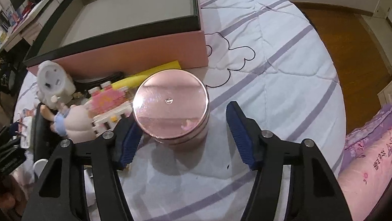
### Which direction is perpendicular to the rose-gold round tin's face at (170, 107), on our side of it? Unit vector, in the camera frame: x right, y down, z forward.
(-0.01, -0.27, -0.96)

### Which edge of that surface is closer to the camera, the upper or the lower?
Lower.

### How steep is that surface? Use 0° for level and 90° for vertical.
7 degrees.

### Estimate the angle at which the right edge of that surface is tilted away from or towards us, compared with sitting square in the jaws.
Towards by 4 degrees.

